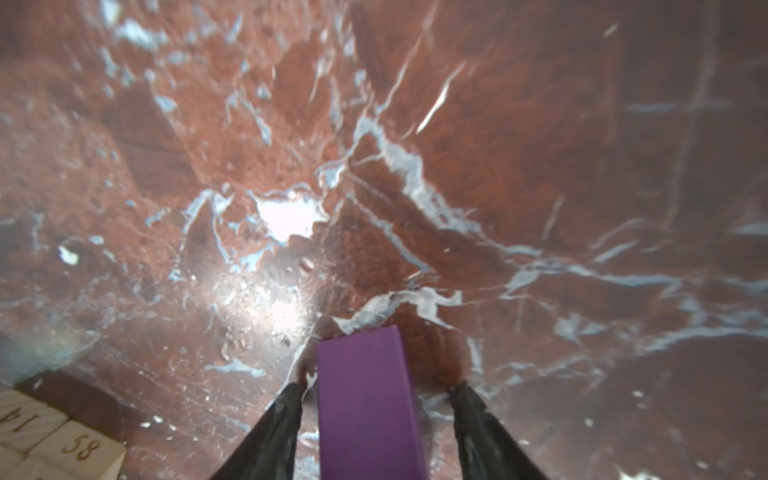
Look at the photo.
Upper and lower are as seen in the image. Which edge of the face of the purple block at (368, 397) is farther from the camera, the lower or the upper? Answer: the upper edge
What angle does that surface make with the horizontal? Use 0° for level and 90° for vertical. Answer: 53 deg
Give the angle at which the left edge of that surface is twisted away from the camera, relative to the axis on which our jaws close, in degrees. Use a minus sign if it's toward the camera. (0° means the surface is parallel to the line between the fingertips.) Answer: 12
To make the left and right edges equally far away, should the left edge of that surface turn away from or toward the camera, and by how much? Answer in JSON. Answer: {"turn": "toward", "degrees": 13}
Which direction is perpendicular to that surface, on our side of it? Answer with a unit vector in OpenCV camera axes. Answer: [-0.17, -0.62, -0.76]
